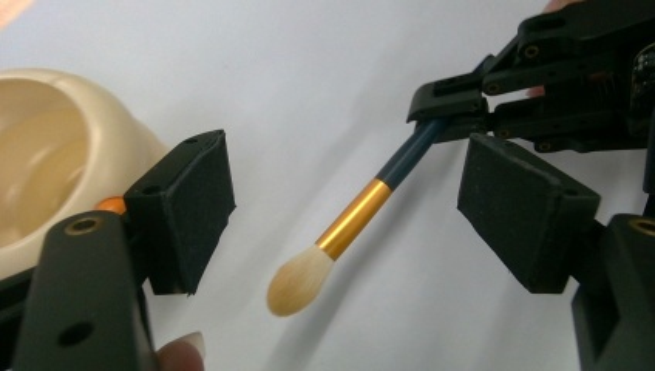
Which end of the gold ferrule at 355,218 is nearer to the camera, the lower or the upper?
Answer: Lower
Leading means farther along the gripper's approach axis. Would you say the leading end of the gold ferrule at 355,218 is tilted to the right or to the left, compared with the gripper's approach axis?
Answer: Right
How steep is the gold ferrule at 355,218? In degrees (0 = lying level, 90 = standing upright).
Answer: 4 deg
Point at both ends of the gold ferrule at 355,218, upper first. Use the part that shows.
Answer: 384,184 and 325,252
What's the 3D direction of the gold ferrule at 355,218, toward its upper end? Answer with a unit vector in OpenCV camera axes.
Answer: (0.65, -0.69, 0.32)
